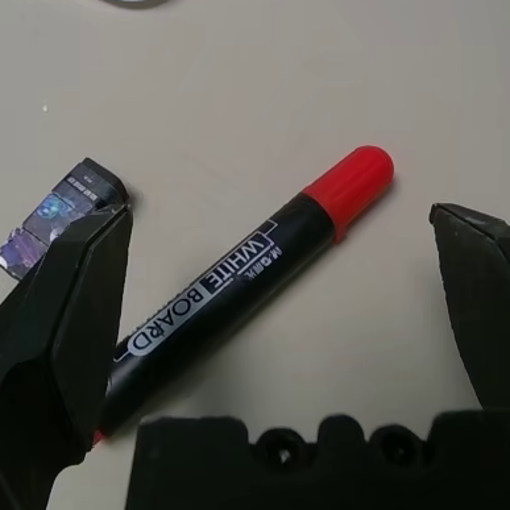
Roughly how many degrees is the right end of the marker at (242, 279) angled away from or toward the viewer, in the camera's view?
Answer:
13 degrees away
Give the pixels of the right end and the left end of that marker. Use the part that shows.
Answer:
(386, 152) and (88, 415)
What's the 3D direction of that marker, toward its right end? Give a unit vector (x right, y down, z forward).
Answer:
x=0.73, y=-0.63, z=0.25
